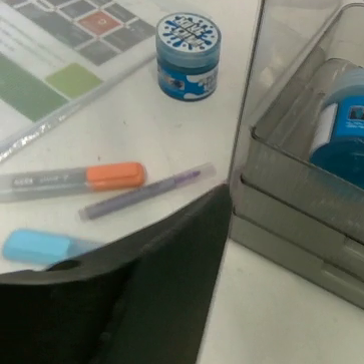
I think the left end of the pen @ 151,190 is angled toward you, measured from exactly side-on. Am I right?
yes
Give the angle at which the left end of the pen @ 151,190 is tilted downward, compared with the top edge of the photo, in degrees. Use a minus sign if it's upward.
21
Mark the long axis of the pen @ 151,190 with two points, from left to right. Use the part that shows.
80,217 and 214,167
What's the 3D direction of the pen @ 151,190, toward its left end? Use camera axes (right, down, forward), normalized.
x=-0.90, y=0.35, z=-0.27
